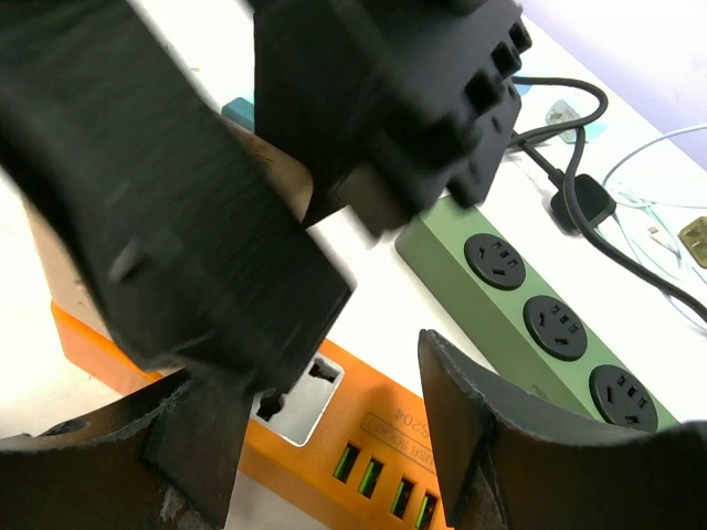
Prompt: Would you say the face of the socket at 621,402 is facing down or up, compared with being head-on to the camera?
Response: Up.

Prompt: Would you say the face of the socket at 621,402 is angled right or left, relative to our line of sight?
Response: Right.

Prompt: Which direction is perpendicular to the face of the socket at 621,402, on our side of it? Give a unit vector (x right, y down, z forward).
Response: [0.31, -0.55, -0.78]

